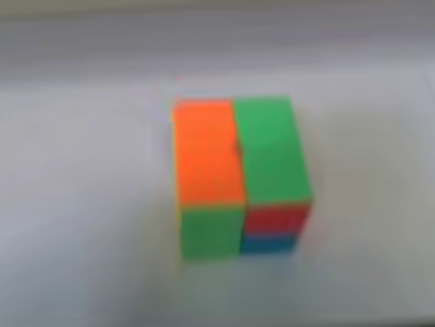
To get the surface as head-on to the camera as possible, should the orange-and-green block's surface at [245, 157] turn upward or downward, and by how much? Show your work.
Normal (right, down, forward): x=0.07, y=-0.55, z=-0.83
Result: Turn it 35° down

